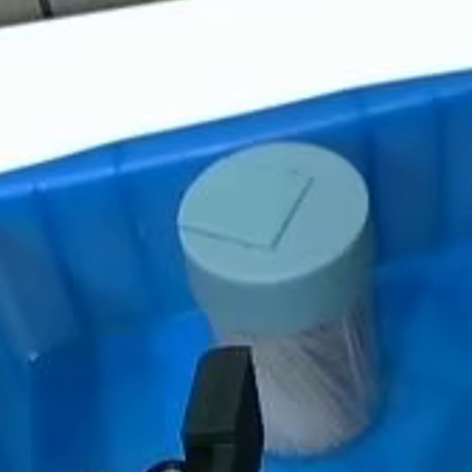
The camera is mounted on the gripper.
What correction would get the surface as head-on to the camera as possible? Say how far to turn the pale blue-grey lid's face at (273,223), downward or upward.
turn it 42 degrees down
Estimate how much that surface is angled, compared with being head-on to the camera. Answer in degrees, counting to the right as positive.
-6
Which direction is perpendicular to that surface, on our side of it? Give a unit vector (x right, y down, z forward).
(-0.11, -0.66, -0.74)
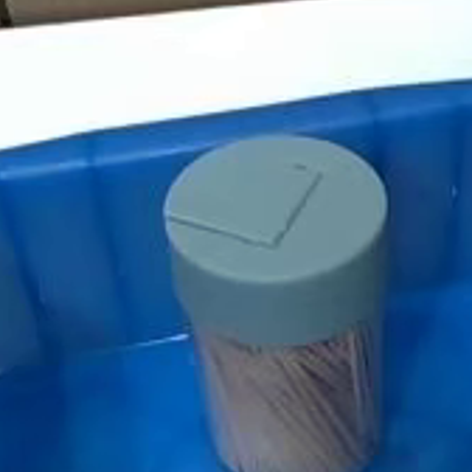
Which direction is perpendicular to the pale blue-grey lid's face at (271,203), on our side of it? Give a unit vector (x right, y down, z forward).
(-0.05, -0.72, -0.69)
